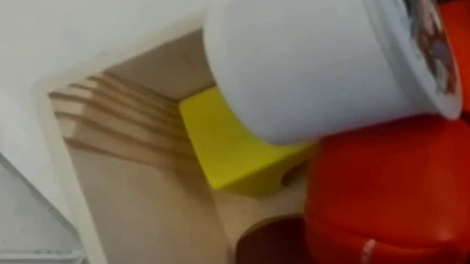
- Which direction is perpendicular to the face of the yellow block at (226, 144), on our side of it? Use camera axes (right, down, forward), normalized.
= [-0.43, -0.13, -0.89]
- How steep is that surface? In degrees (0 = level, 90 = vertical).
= 4 degrees
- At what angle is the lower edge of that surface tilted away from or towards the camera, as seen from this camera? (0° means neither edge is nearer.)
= 7 degrees towards
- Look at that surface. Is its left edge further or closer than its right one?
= Further
